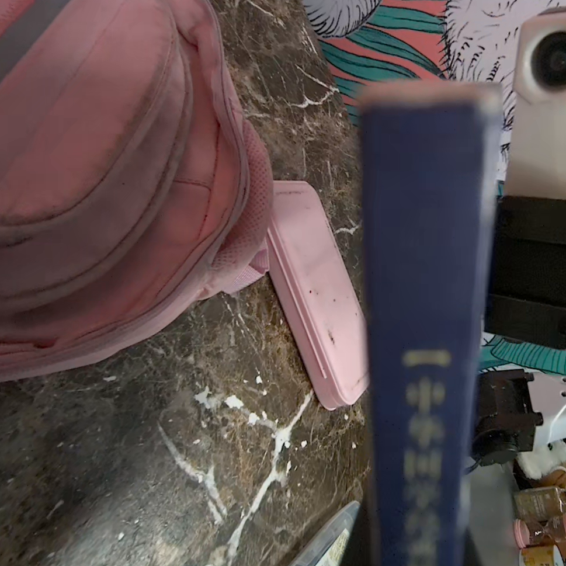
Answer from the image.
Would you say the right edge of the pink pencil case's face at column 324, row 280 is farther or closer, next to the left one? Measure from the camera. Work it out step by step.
Normal (right, down, forward): (0.72, -0.30, -0.63)
Result: Farther.

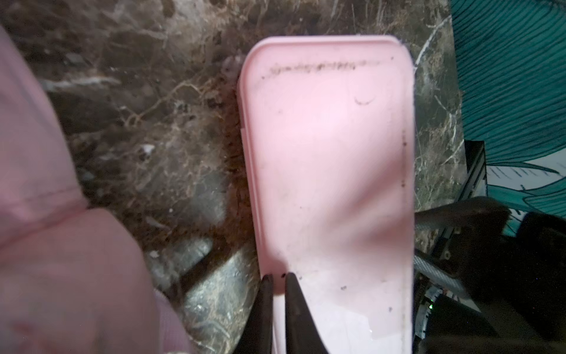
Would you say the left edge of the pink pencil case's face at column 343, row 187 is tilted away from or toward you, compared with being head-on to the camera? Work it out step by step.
Normal (right, down, forward): (0.26, 0.17, -0.95)
Result: Toward.

